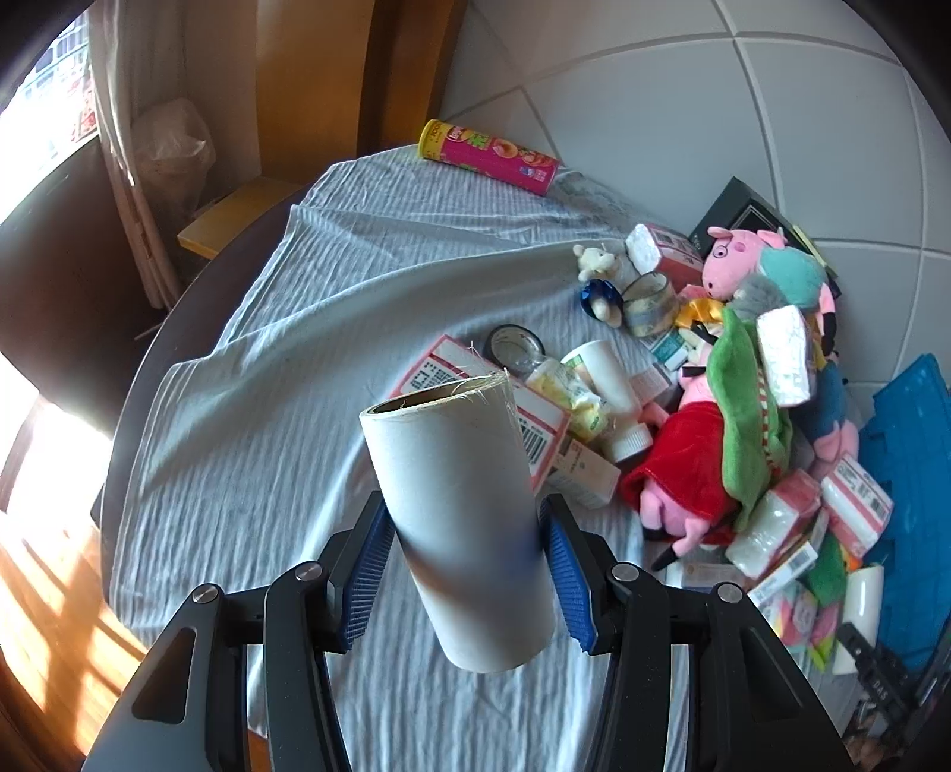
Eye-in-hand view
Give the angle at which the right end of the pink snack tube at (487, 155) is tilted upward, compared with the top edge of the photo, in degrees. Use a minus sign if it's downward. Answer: -17
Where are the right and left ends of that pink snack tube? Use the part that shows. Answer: (553, 179) and (420, 138)
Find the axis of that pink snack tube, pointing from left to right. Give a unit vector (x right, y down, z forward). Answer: x=0.94, y=0.33, z=0.07
